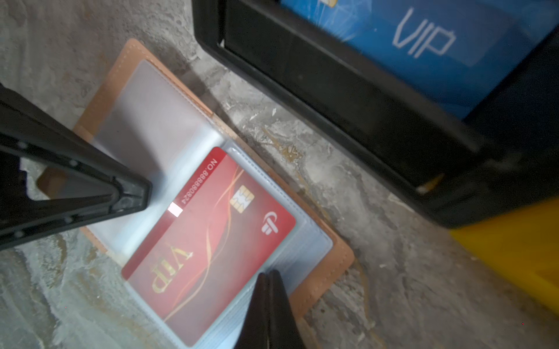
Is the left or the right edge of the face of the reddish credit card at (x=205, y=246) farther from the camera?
The left edge
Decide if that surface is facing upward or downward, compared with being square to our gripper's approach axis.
Upward
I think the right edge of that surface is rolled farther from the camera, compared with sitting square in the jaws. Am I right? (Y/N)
N
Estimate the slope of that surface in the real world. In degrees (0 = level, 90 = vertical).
4 deg
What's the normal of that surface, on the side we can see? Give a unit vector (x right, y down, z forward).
x=-0.08, y=0.00, z=-1.00
